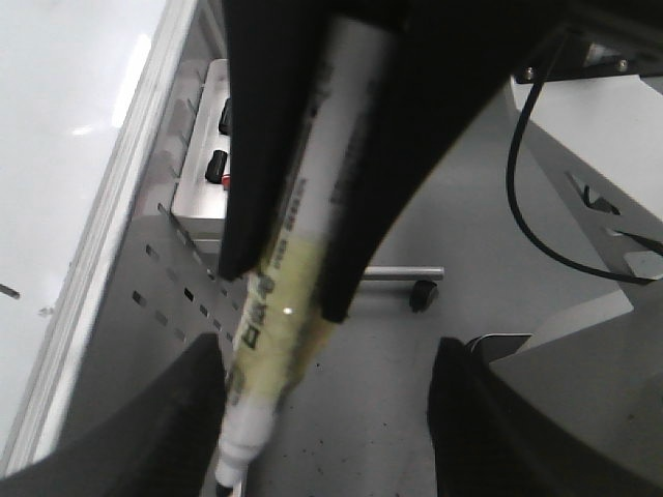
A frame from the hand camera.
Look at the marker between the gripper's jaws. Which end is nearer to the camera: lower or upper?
the upper end
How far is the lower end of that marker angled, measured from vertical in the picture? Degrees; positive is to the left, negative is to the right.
17
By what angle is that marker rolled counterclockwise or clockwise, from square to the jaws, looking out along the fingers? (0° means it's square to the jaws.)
14° clockwise
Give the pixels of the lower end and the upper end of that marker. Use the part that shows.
(225, 496) and (365, 22)
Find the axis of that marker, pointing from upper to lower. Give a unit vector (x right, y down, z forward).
(-0.28, 0.89, 0.37)
